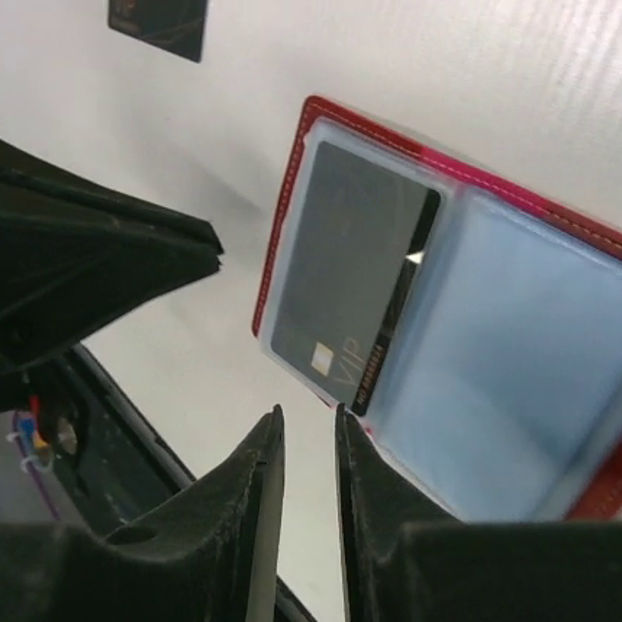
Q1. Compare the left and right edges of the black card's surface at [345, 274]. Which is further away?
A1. left

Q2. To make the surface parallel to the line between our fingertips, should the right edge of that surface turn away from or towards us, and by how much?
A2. turn it away from us by 45 degrees

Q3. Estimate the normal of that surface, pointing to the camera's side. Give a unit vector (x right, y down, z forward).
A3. [-0.73, 0.14, -0.67]

